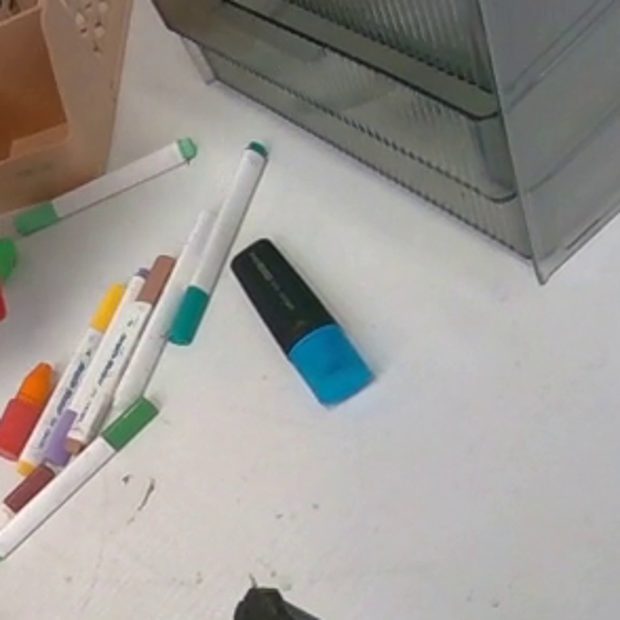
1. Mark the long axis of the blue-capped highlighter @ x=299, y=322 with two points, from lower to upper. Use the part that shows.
x=352, y=396 and x=246, y=248
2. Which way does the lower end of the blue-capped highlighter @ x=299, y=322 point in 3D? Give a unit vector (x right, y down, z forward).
[0.46, 0.64, -0.62]
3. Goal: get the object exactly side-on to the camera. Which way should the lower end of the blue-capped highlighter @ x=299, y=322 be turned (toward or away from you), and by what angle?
Turn it away from me by 38°.
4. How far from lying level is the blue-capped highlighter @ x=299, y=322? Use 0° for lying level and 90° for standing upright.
2°.
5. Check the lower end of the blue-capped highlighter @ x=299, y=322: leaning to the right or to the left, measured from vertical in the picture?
To the right.
